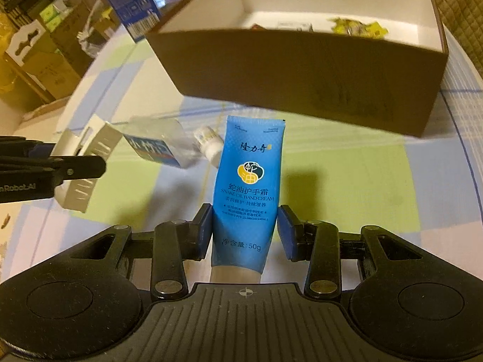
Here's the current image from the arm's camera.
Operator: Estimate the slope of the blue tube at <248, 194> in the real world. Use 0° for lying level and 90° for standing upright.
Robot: 4 degrees
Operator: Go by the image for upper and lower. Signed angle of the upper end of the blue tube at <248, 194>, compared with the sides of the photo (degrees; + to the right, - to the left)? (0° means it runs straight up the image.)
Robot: 6
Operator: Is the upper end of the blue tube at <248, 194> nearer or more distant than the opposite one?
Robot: more distant
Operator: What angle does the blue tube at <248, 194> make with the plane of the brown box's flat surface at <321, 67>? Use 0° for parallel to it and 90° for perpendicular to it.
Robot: 69 degrees
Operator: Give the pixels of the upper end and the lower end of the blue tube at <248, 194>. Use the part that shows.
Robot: <256, 116> and <239, 271>
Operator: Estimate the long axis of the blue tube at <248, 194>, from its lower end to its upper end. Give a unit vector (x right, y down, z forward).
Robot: (0.11, -0.86, 0.50)
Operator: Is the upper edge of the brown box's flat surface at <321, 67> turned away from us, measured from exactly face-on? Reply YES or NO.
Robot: NO
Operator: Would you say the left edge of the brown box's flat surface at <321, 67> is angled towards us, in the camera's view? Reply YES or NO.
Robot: NO
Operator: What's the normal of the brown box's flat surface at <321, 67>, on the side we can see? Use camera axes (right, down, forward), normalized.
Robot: (-0.42, 0.86, -0.29)
